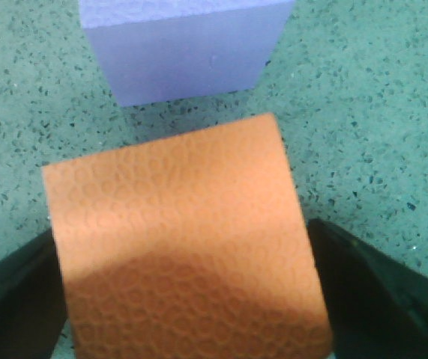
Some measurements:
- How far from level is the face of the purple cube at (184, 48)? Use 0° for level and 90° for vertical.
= 89°
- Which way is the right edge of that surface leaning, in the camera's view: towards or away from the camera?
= away
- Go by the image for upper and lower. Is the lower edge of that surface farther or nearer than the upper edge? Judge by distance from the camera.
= farther
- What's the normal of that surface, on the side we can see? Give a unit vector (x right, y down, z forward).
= x=0.16, y=0.98, z=-0.15
